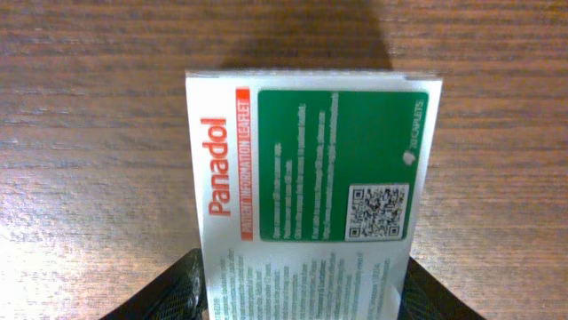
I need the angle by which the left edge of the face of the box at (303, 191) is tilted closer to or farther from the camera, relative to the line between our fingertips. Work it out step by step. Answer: Normal (right, down, forward): (0.00, 0.35, -0.94)
Line between the fingertips: (1.00, 0.01, 0.00)
Result: 0°
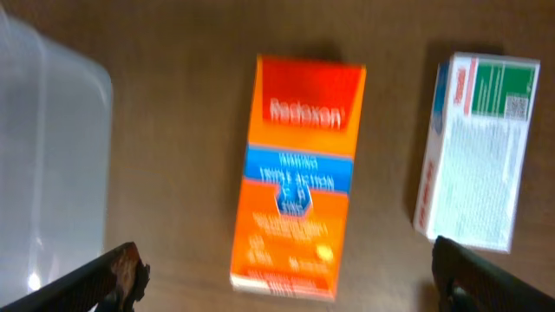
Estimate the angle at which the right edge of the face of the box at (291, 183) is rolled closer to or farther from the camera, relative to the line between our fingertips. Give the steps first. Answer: Normal (right, down, forward): (-0.08, 0.02, -1.00)
Line between the fingertips: (1.00, 0.01, 0.00)
Result: closer by 5°
